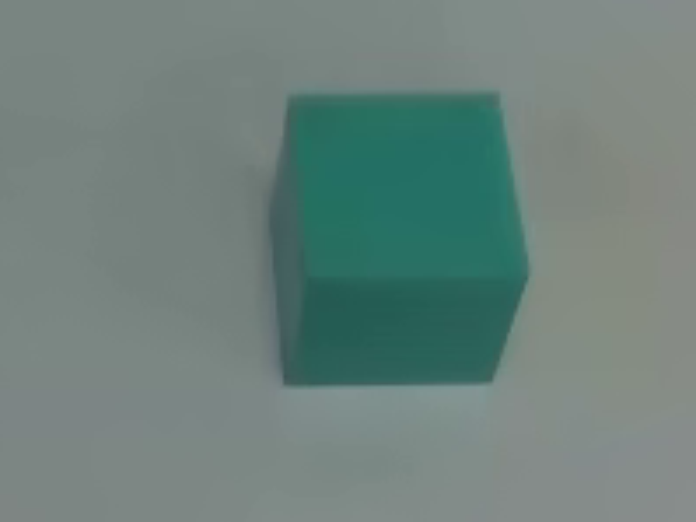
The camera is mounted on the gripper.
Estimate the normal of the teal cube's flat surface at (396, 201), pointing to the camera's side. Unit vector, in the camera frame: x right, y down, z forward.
x=0.09, y=-0.52, z=-0.85

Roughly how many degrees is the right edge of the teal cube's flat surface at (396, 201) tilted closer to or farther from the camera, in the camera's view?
7 degrees farther.

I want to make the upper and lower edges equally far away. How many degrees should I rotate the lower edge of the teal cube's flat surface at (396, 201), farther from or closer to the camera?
Turn it 33 degrees farther from the camera.

